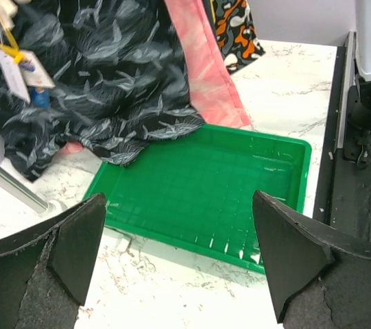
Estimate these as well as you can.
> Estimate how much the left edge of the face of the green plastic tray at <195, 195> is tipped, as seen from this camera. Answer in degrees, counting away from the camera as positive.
8
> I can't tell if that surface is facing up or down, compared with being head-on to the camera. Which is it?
up
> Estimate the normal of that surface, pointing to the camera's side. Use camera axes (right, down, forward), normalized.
(-0.15, -0.52, -0.84)
